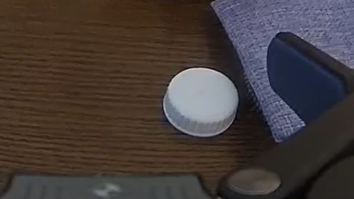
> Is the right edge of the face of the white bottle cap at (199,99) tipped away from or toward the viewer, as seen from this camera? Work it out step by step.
Normal (right, down, forward): (0.17, -0.58, -0.80)
Result: away
